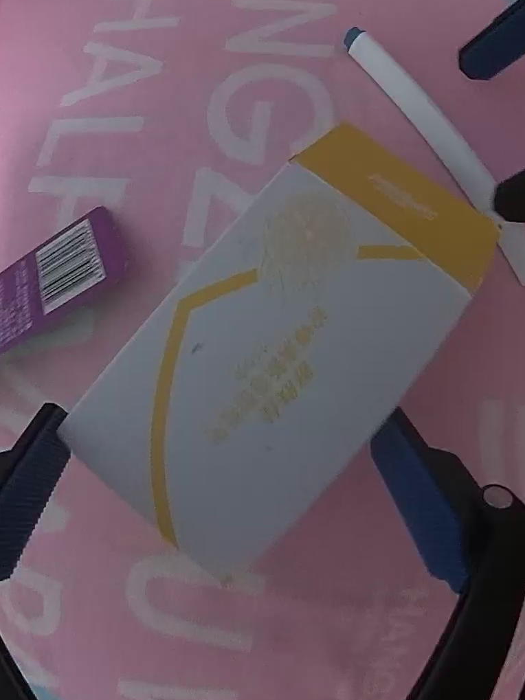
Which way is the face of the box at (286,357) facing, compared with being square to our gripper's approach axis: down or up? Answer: Up
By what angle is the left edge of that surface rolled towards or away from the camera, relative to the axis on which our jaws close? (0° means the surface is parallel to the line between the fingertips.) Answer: Away from the camera by 9 degrees
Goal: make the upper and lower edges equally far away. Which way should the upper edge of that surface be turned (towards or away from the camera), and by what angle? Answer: Turn it towards the camera by 5 degrees
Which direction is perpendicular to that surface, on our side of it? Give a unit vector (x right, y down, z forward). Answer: (-0.05, -0.11, -0.99)
